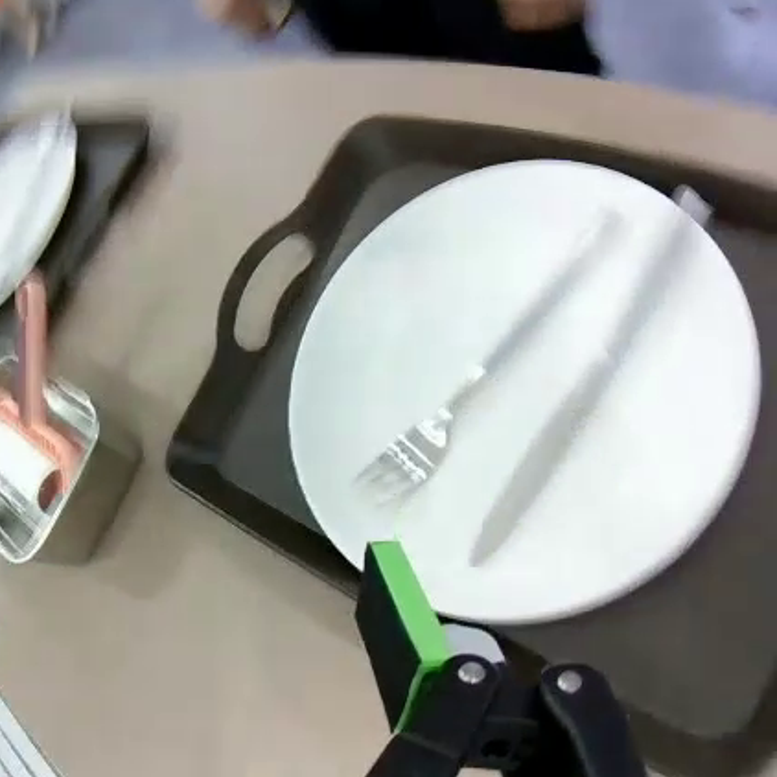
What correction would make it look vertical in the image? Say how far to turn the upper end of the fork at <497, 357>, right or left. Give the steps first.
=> Ends: upper <611, 210>; lower <374, 498>
Result: Turn it 39° left
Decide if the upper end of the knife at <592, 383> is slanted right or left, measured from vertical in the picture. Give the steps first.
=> Ends: upper <696, 193>; lower <467, 560>
Result: Right
